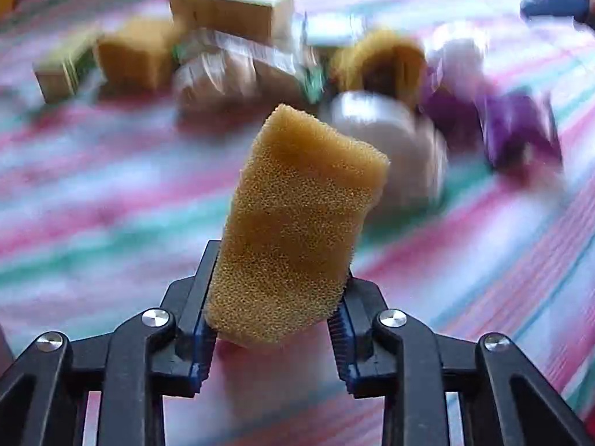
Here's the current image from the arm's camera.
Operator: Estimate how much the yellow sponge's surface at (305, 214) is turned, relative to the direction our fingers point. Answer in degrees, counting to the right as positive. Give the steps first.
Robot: Normal (right, down, forward): [0.12, 0.15, -0.98]
Fingers: [-0.08, -0.44, 0.89]
Result: 2
